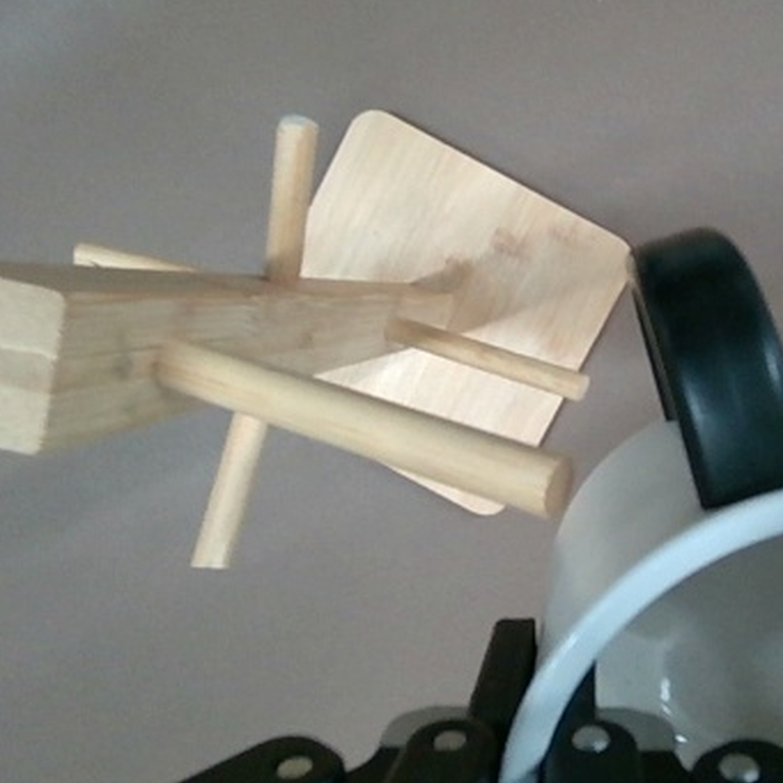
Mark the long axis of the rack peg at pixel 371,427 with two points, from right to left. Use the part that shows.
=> 568,493 and 156,355
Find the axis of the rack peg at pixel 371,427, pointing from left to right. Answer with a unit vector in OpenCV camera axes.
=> [0.79, 0.26, -0.55]
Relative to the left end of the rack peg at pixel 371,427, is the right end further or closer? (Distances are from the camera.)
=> closer
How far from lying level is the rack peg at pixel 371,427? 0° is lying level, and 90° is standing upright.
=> 21°
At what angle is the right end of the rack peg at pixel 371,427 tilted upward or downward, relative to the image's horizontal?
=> downward by 19°
